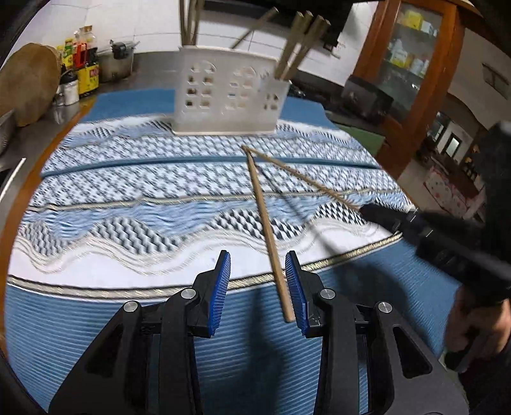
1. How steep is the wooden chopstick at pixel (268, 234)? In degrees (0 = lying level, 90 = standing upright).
0 degrees
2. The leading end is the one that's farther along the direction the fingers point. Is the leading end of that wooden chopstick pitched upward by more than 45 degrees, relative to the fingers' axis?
No
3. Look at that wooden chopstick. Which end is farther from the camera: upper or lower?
Upper
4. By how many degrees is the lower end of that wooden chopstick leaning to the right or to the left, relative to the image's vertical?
Right by 14 degrees
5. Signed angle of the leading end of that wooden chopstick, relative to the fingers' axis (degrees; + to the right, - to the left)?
-12
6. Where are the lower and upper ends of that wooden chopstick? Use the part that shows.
(290, 322) and (246, 145)
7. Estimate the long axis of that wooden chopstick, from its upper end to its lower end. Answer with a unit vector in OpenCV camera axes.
[0.17, 0.75, -0.64]
